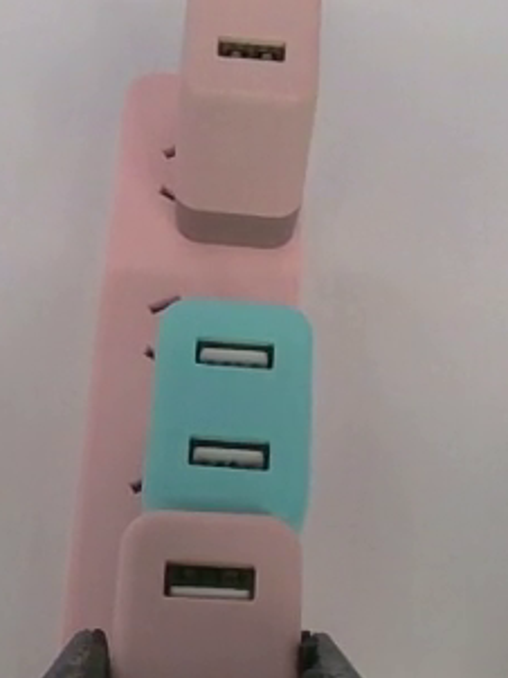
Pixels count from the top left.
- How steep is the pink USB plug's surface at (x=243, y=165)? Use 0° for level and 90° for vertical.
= 78°
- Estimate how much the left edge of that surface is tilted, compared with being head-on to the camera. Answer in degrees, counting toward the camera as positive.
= -2
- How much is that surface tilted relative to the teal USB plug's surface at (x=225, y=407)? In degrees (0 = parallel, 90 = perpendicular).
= 75°
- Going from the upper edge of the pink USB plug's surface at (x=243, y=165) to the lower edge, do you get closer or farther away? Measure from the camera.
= farther away
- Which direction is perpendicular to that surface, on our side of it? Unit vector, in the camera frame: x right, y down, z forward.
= (-0.02, 0.75, -0.66)
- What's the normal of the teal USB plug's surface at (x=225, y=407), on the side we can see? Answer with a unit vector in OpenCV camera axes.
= (0.06, -0.44, -0.89)
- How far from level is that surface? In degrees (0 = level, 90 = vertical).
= 4°
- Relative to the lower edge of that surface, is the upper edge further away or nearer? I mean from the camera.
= further away
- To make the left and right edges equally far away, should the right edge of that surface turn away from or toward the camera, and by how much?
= turn it 2° toward the camera
